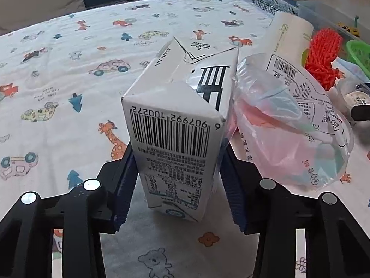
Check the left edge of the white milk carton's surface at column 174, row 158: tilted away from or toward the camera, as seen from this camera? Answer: Away
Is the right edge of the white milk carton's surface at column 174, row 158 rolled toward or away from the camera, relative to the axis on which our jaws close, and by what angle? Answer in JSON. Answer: {"direction": "toward", "degrees": 15}
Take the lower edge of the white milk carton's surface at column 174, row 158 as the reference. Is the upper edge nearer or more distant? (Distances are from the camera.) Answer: Nearer
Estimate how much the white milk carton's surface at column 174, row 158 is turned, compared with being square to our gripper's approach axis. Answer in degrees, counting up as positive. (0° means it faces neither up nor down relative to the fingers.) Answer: -19
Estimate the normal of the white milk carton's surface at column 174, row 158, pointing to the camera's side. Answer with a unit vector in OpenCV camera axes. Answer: (-0.22, 0.72, -0.66)
